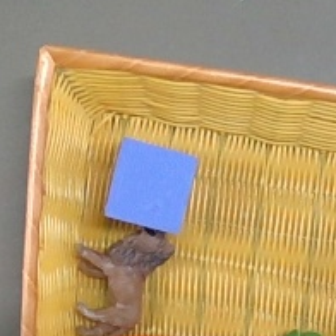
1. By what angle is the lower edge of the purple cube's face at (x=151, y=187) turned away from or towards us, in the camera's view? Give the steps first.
Normal (right, down, forward): x=0.02, y=-0.08, z=-1.00
Result: 3° towards
